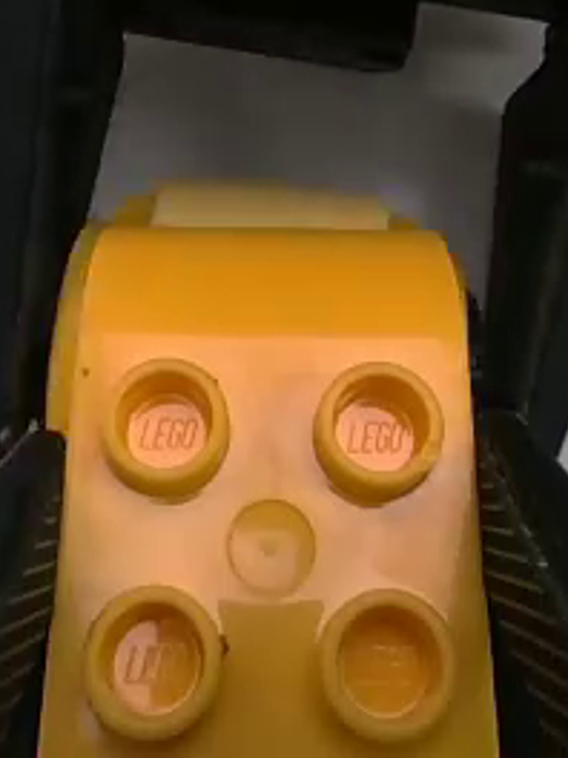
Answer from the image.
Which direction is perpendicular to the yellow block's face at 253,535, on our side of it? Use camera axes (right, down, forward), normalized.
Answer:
[0.03, -0.26, -0.96]
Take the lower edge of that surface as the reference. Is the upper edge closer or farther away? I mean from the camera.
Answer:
Farther away
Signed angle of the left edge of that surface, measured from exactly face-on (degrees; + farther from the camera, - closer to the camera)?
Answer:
-1
